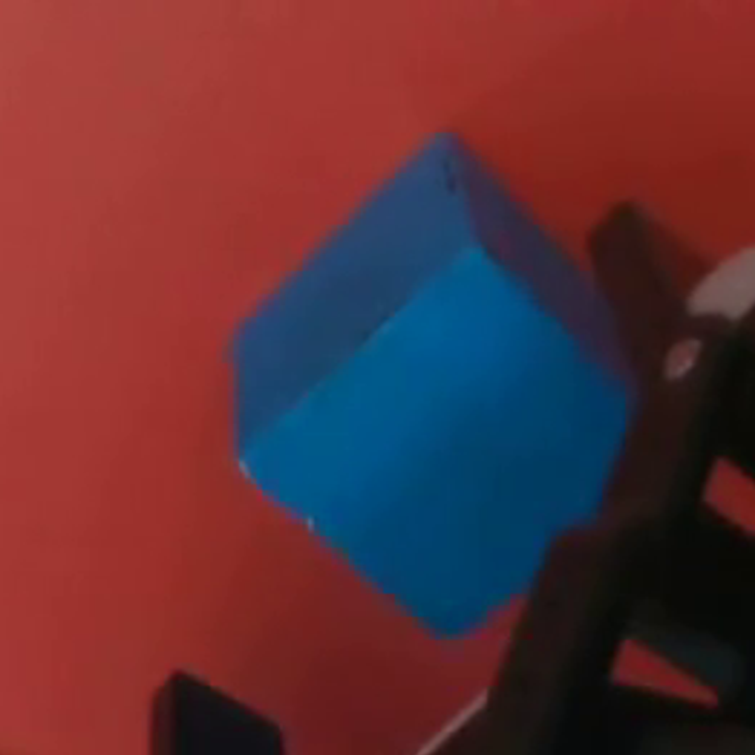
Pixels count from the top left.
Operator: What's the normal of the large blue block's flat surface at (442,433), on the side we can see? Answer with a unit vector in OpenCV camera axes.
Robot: x=0.00, y=0.48, z=-0.88
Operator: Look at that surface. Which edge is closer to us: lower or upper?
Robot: the upper edge
